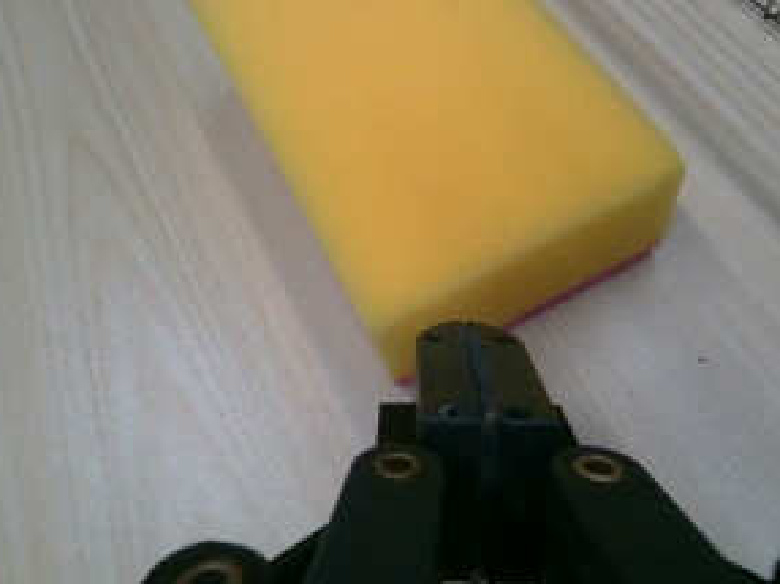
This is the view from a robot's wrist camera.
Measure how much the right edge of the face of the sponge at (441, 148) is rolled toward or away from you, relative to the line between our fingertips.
Toward me by 9 degrees.

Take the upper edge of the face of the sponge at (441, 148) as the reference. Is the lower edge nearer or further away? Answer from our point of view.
Nearer.

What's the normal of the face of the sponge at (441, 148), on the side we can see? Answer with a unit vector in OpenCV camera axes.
(-0.17, -0.41, -0.90)

